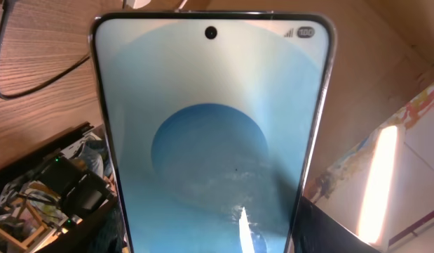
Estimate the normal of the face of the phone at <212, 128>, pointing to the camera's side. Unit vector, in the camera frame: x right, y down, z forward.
x=0.03, y=0.34, z=-0.94

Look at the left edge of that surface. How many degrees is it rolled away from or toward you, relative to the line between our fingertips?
0°

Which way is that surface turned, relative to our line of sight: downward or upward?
Downward

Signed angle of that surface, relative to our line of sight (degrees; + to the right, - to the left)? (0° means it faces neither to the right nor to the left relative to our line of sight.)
1

